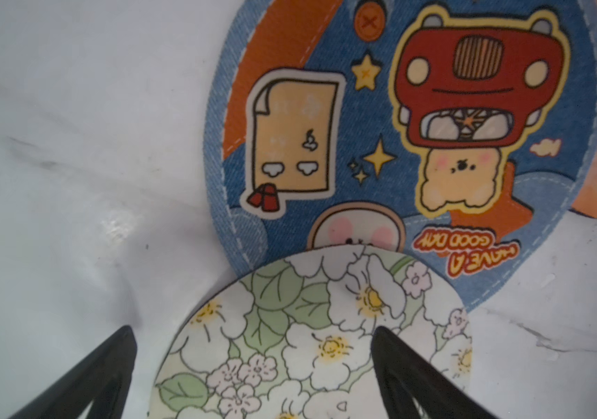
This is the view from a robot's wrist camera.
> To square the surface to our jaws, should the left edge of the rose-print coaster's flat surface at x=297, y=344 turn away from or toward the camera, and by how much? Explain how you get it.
Normal (right, down, forward): [0.31, 0.24, -0.92]
Line between the fingertips: [0.99, -0.01, 0.17]
Result: Turn it 9 degrees away from the camera.
